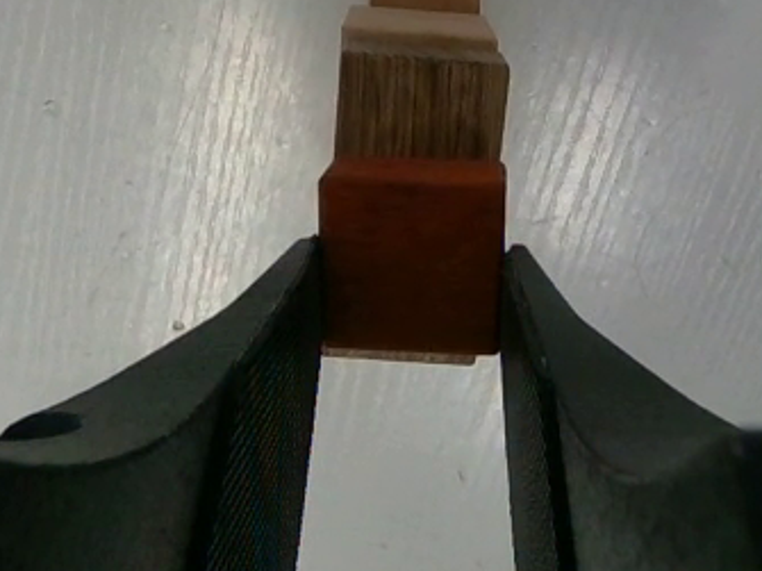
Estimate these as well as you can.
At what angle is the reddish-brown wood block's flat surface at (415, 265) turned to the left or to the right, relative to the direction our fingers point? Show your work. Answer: Normal (right, down, forward): [-0.10, 0.33, -0.94]
Fingers: [0.06, -0.86, 0.51]
Result: Left by 2 deg.
